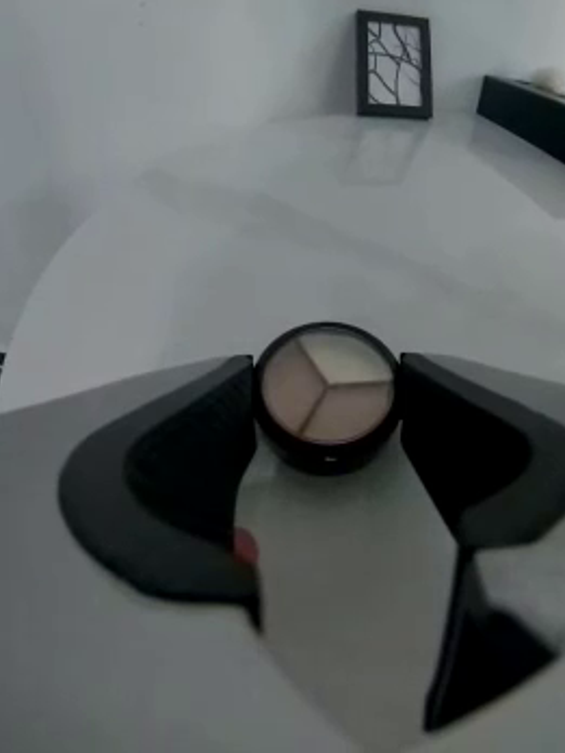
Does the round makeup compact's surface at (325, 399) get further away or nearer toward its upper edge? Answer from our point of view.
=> further away
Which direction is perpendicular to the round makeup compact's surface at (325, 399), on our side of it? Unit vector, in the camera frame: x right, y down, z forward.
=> [-0.14, -0.30, -0.94]
